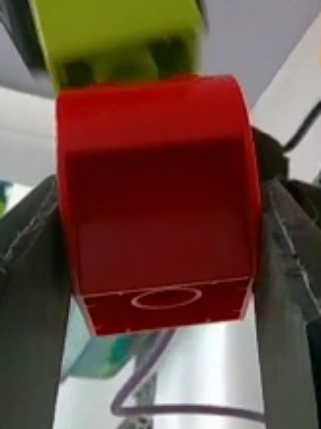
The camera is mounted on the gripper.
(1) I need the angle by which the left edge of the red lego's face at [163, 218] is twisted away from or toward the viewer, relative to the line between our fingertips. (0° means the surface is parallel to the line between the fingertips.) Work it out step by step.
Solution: Normal (right, down, forward): x=0.04, y=0.29, z=-0.95
Line between the fingertips: x=1.00, y=0.01, z=-0.05
Result: toward by 6°
